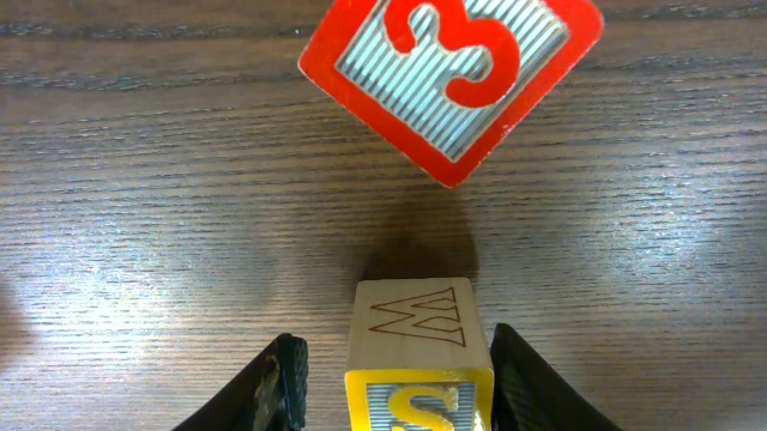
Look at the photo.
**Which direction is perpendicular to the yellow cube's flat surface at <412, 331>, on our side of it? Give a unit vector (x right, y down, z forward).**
x=-0.06, y=-0.86, z=-0.50

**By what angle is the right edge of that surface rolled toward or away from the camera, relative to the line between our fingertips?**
Toward the camera by 4°.

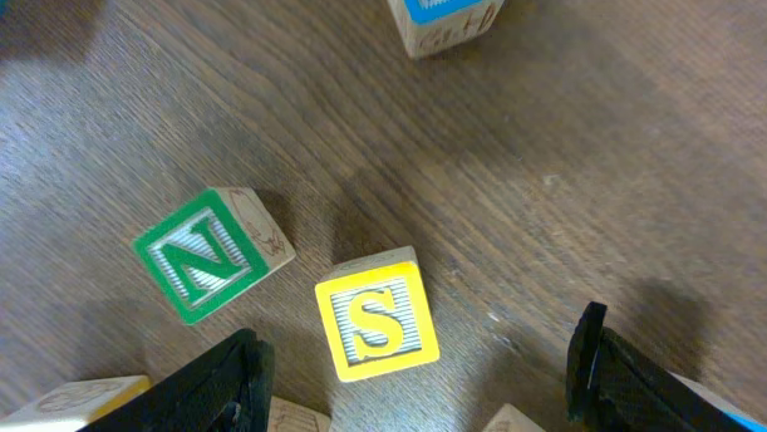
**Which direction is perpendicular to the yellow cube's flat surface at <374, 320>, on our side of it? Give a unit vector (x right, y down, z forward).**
x=-0.03, y=0.06, z=-1.00

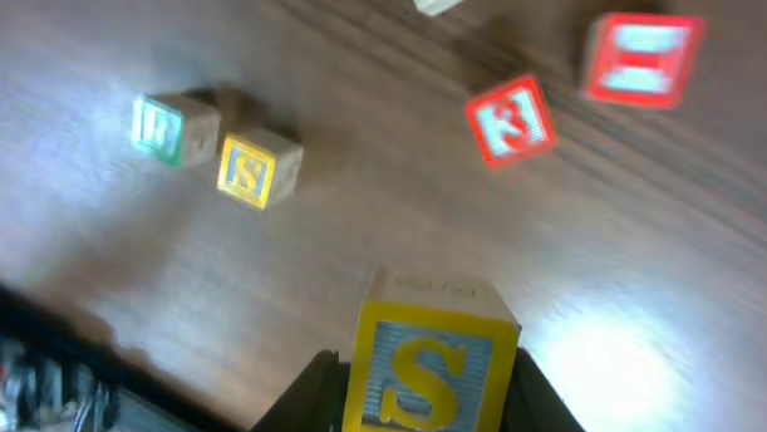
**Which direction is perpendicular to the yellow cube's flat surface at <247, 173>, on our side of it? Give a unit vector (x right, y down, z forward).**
x=-0.29, y=0.35, z=-0.89

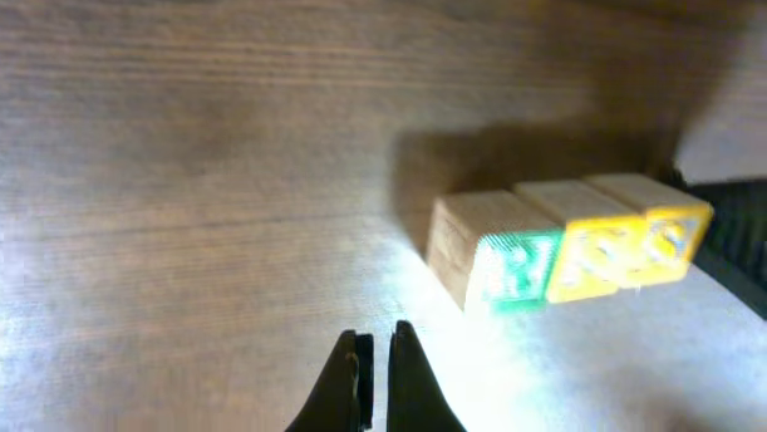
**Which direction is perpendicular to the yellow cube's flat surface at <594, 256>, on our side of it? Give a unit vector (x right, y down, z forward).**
x=0.32, y=0.44, z=-0.84

